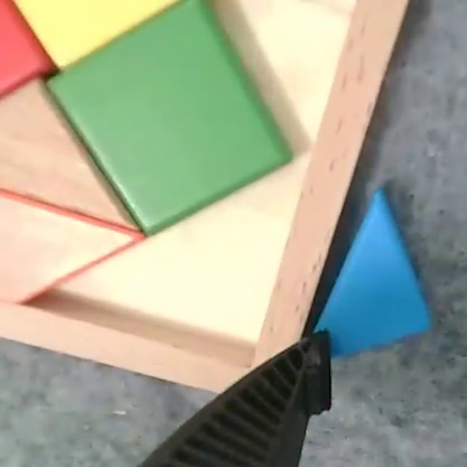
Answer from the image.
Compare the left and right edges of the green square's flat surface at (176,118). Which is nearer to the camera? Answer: right
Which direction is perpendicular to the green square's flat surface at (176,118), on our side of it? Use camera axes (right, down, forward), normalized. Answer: [-0.22, 0.22, -0.95]
